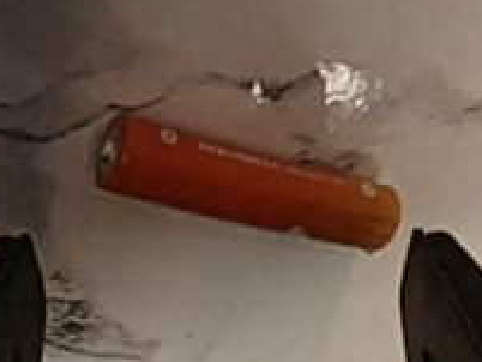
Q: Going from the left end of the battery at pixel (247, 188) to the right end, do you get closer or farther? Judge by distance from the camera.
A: Farther.
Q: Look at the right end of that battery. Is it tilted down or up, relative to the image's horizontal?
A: Down.
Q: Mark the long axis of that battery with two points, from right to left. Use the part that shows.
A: (399, 224) and (98, 144)
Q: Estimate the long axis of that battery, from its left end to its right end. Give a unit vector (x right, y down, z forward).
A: [0.86, 0.24, 0.46]
